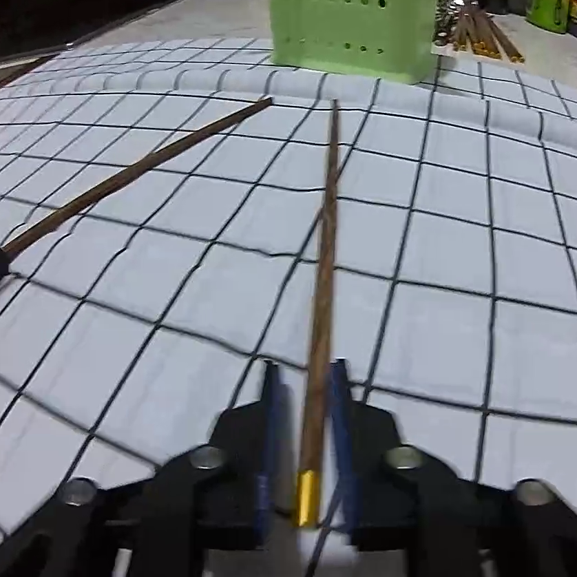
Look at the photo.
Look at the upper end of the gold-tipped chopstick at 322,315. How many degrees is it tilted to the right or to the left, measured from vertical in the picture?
4° right.
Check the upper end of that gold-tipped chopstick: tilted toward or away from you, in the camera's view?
Away.
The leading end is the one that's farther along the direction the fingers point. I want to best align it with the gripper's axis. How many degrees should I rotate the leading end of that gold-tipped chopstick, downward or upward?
Turn it 31° down.
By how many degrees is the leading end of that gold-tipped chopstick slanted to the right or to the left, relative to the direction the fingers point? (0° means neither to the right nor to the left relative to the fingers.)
6° right.
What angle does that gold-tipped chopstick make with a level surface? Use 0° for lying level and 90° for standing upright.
1°.
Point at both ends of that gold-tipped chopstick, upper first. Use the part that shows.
335,102 and 305,527
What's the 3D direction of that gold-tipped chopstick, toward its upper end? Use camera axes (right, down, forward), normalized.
(0.11, -0.74, 0.67)
